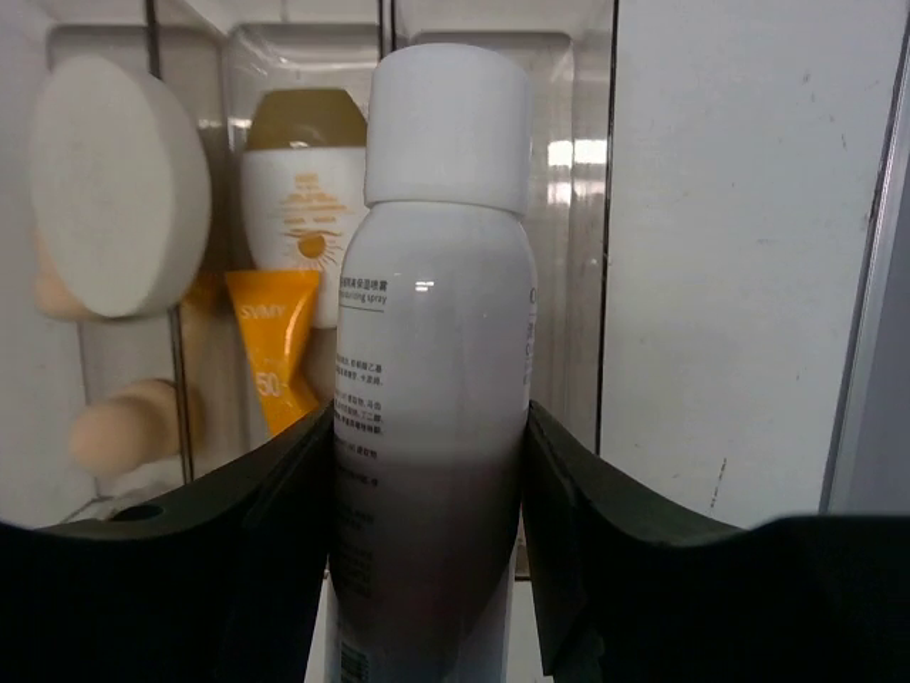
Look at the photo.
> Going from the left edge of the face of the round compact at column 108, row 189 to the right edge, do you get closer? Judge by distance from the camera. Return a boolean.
true
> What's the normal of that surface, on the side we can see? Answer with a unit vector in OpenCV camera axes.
[-0.45, 0.20, -0.87]
